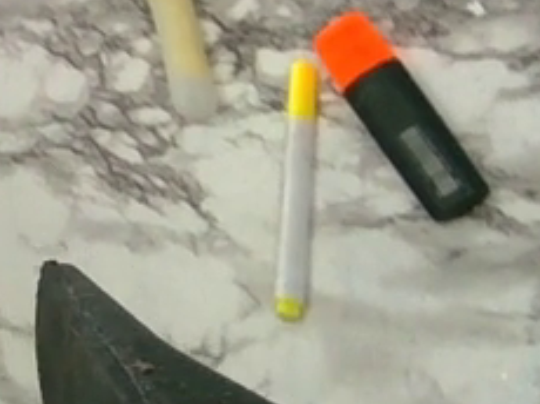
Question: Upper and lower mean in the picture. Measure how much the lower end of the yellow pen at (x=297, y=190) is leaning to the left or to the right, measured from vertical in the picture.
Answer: to the left by 3 deg

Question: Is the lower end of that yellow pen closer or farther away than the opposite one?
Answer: closer

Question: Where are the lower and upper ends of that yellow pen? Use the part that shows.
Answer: (x=289, y=321) and (x=305, y=59)

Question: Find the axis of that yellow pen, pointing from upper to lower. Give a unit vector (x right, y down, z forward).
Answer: (-0.07, 0.94, -0.34)

